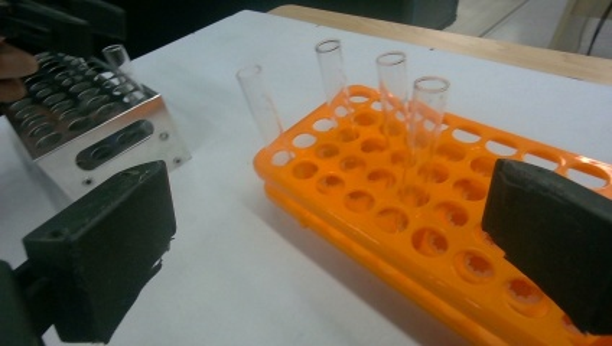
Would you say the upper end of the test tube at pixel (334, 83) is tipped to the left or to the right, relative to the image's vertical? Left
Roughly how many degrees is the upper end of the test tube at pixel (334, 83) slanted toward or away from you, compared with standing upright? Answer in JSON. {"direction": "toward", "degrees": 3}
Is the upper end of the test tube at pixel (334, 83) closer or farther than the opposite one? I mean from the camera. Closer
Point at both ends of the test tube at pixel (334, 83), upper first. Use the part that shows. (326, 39) and (342, 123)
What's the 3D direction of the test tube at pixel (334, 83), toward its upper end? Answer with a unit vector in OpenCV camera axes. x=-0.23, y=-0.65, z=-0.72
